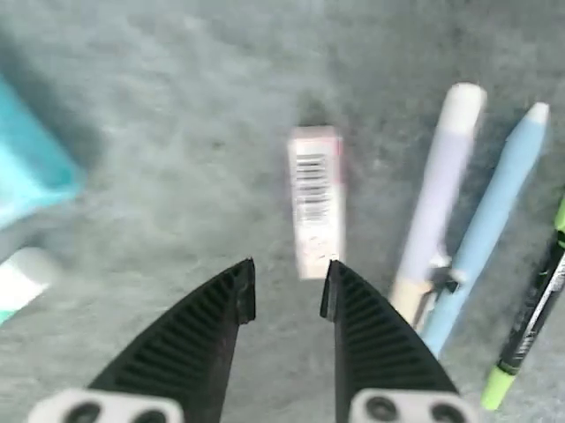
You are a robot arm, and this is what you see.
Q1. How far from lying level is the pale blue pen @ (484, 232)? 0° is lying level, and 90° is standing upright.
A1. 1 degree

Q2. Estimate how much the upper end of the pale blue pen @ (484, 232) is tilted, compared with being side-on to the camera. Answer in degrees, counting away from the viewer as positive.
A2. -24

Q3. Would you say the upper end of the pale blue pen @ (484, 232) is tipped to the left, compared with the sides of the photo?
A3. no

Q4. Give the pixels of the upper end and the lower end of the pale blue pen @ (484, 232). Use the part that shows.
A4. (544, 103) and (428, 351)

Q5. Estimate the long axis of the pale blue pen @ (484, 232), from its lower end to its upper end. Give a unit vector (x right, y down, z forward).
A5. [0.16, -0.87, -0.46]

